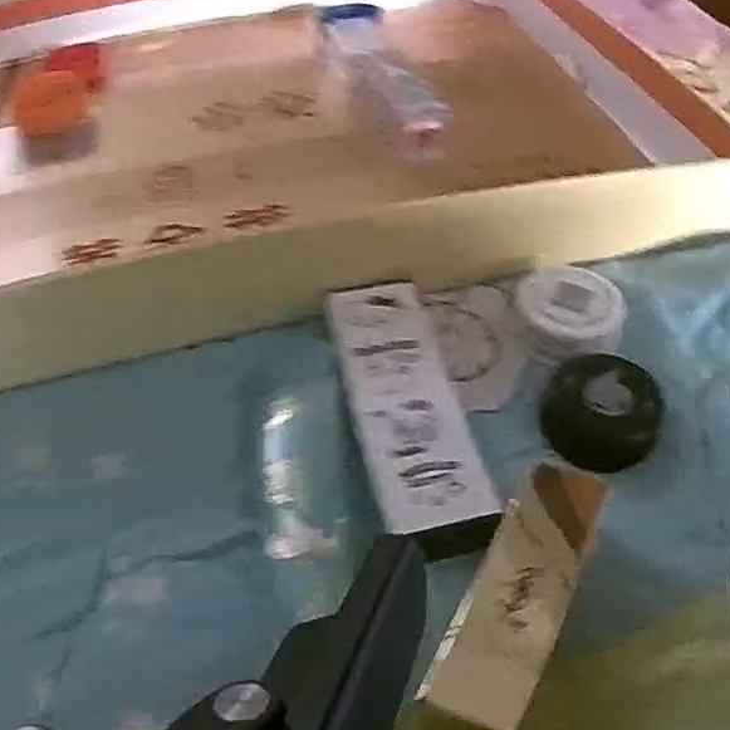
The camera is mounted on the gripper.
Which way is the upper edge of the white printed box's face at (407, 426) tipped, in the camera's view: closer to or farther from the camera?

farther

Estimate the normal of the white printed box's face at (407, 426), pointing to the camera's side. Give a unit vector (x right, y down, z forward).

(-0.03, -0.68, -0.73)

